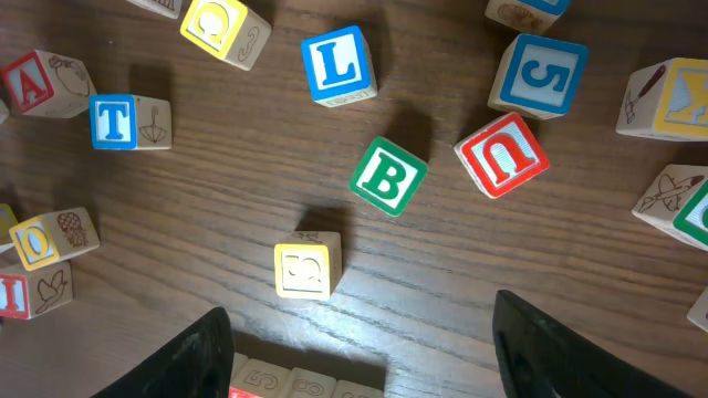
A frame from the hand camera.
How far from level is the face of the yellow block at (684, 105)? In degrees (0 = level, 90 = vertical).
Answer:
1 deg
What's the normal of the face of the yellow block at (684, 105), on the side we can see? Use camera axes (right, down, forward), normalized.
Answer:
(-0.18, 0.15, -0.97)
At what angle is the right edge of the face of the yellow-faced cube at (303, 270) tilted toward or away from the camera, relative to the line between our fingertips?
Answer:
11 deg toward
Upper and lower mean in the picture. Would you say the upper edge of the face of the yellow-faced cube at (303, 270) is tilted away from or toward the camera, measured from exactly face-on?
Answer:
toward
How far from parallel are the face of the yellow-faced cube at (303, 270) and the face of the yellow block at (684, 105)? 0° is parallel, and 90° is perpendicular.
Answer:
1 deg
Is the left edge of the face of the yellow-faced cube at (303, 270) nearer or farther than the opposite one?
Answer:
farther
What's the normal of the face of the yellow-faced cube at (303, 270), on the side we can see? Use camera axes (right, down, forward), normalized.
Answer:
(-0.19, 0.14, -0.97)
